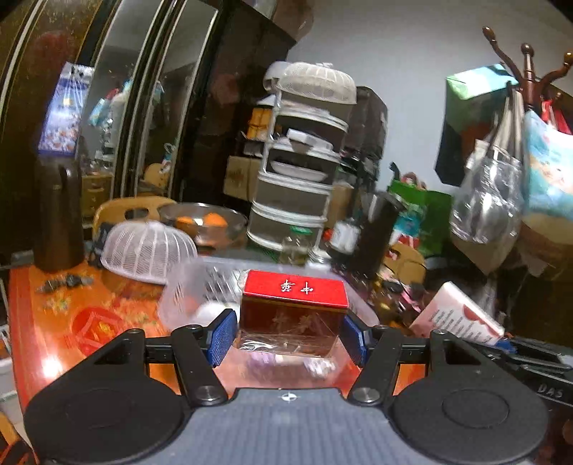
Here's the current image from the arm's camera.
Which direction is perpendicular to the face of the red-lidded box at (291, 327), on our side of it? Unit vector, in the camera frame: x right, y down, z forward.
x=-0.03, y=0.40, z=-0.91
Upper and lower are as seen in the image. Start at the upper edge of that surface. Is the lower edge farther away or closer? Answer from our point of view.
Farther away
